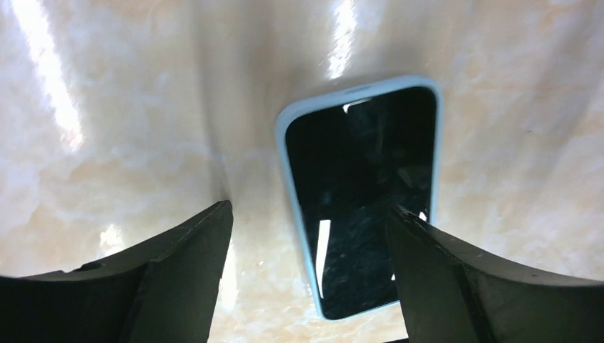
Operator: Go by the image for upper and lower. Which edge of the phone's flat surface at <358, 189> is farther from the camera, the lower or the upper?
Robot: The lower edge.
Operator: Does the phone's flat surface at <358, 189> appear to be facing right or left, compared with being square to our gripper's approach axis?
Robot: Right.
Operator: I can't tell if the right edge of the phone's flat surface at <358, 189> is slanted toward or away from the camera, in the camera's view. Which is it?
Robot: Away from the camera.
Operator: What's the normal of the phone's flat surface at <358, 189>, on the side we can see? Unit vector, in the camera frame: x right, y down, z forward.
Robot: x=0.21, y=0.50, z=-0.84
